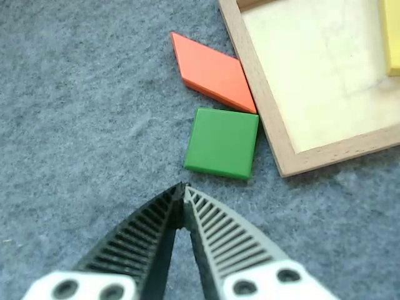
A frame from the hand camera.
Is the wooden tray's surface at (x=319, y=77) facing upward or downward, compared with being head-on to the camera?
Up.
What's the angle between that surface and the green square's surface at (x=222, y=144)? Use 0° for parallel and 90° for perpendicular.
1 deg.
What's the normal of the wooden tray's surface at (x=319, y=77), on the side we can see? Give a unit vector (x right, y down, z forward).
[-0.17, -0.27, -0.95]
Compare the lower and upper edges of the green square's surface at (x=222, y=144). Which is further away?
Upper.
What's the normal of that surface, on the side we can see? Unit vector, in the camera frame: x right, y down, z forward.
[-0.15, -0.27, -0.95]
